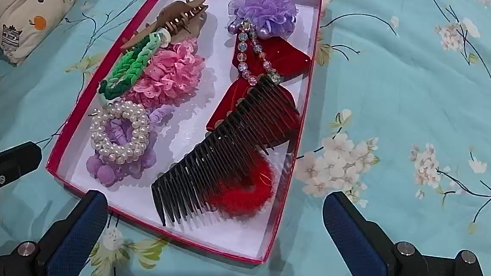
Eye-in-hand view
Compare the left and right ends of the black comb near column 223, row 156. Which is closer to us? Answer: The right end.
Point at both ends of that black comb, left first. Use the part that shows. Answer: column 155, row 215 and column 290, row 95
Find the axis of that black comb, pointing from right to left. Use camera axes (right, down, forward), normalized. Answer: [-0.73, 0.67, 0.13]
